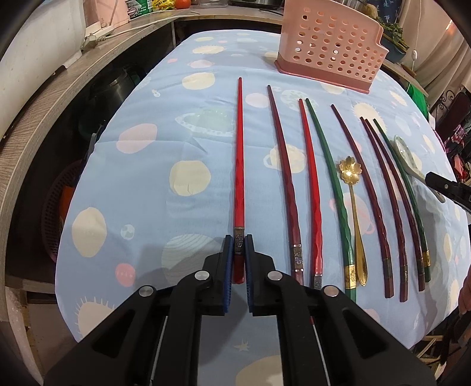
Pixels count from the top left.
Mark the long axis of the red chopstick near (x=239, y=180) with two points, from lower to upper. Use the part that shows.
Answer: (x=238, y=283) and (x=240, y=77)
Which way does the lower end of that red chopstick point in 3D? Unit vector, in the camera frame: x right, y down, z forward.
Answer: x=-0.02, y=0.90, z=-0.43
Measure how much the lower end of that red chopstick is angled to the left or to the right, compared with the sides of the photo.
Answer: 0°.
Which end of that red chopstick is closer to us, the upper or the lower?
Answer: The lower end.
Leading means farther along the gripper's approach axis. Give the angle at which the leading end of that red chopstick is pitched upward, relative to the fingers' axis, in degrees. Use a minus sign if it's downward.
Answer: 49
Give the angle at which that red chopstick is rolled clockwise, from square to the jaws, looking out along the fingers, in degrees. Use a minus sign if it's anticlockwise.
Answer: 1
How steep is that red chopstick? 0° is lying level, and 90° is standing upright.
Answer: 0°.
